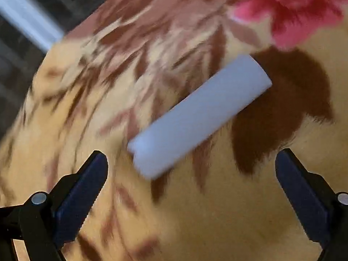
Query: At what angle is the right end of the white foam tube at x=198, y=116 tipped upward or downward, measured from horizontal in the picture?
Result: Up by 39 degrees
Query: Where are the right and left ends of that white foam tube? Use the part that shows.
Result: x=259, y=65 and x=135, y=166
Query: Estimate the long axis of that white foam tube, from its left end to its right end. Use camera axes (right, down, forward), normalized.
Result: (0.77, -0.62, -0.14)
